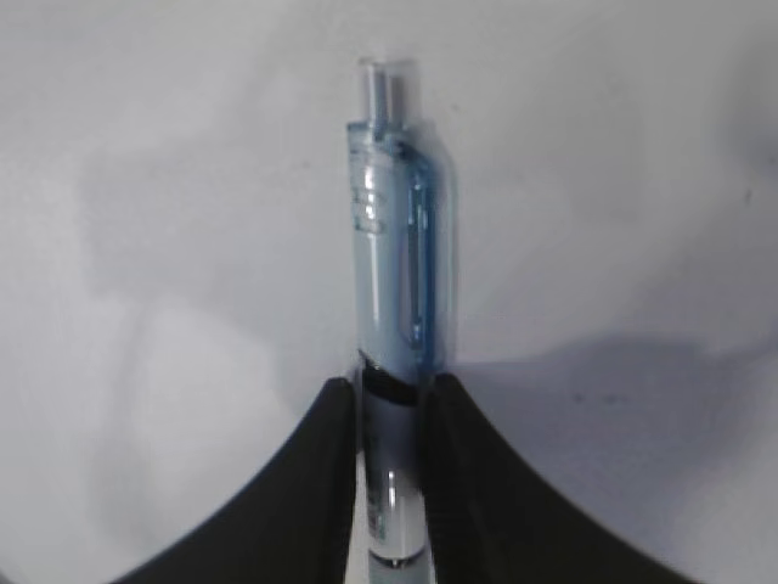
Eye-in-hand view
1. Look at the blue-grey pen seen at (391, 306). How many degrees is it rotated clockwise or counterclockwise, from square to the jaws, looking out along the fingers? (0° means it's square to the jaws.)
Counterclockwise by 2 deg
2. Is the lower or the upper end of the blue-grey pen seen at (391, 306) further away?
Lower
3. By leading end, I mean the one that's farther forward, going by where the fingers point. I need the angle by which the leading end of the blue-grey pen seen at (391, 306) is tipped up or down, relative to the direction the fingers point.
Up by 70 deg
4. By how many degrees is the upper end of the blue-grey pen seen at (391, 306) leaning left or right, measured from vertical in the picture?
Left by 2 deg
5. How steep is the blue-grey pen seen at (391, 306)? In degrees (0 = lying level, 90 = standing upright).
6 deg
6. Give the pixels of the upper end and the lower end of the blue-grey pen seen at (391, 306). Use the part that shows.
(383, 60) and (400, 567)
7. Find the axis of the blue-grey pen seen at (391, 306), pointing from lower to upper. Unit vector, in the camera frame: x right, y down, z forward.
[-0.03, -0.99, -0.11]
